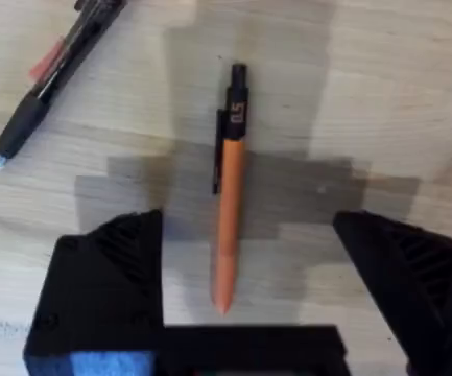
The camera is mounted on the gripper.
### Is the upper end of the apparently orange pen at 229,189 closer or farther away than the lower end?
closer

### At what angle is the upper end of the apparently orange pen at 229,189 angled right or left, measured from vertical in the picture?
right by 3°

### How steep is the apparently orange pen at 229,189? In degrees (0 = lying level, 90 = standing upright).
0°

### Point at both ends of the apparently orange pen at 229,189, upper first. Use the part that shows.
235,64 and 223,313

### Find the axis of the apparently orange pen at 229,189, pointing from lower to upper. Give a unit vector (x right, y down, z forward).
[0.04, -0.88, -0.47]

